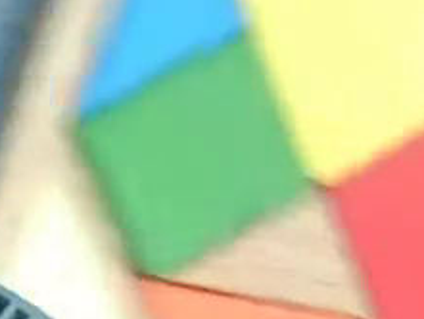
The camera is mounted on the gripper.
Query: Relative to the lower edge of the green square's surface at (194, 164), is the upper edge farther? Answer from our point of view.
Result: nope
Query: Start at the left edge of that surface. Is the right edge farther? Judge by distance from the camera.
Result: yep
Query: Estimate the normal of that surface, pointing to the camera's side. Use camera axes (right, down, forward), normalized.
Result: (0.44, 0.24, -0.86)
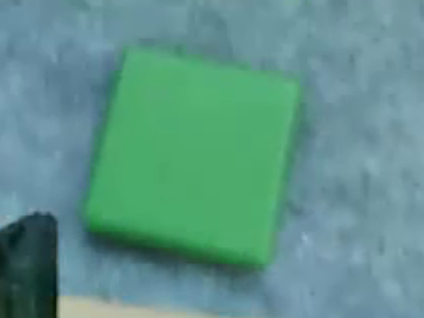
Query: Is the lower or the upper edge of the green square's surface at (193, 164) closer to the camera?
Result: the lower edge
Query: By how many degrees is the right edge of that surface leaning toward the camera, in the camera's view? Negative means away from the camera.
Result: 2
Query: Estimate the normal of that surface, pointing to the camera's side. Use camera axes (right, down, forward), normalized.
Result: (-0.01, -0.23, -0.97)
